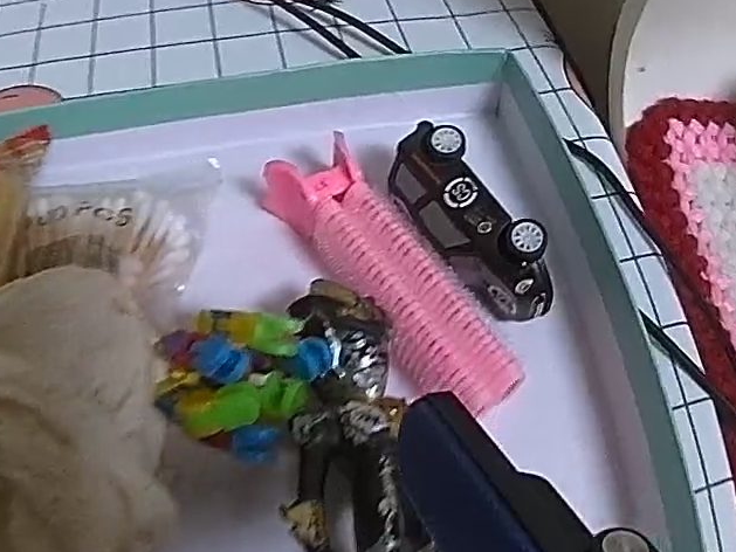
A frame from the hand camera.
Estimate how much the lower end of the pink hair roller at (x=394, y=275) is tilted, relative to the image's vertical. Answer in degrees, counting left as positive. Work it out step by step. Ends: lower (x=497, y=406); upper (x=286, y=147)
Result: -39
